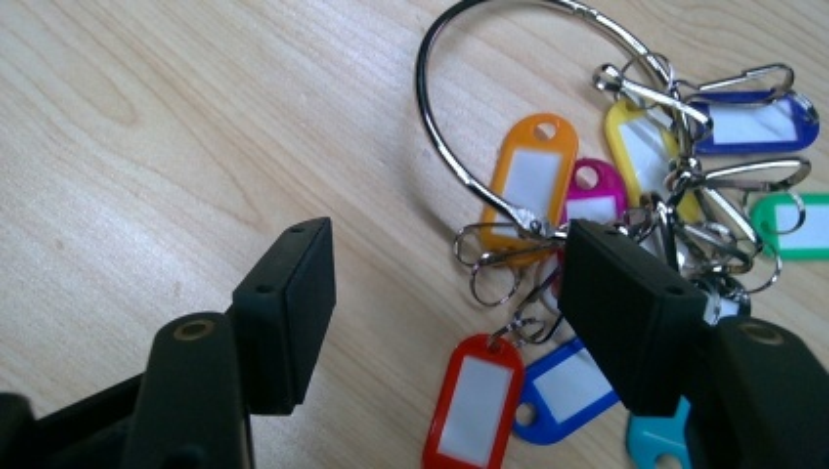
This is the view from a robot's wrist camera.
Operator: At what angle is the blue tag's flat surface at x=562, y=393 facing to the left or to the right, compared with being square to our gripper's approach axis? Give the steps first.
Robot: Normal (right, down, forward): (0.06, -0.13, -0.99)
Fingers: (-0.01, -0.31, 0.95)
Result: Right by 4°.
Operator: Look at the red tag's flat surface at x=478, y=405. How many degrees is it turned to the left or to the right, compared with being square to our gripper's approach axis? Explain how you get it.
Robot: Normal (right, down, forward): (-0.03, -0.13, -0.99)
Fingers: (-0.01, -0.31, 0.95)
Result: Left by 2°.
